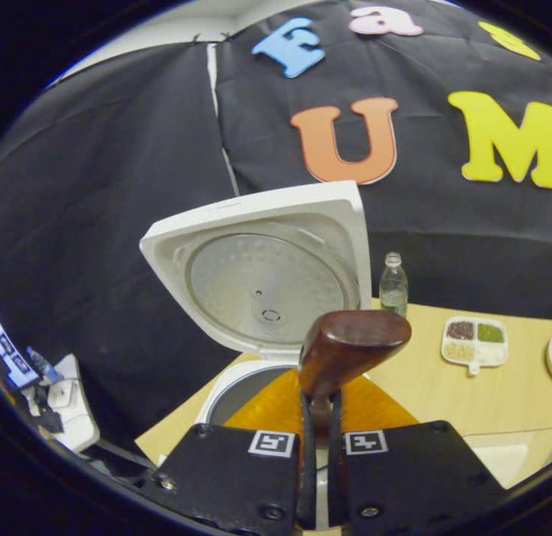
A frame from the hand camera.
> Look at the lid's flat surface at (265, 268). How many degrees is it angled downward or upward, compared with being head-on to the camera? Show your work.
Normal (right, down, forward): [-0.18, 0.62, -0.76]
Result: 40° down
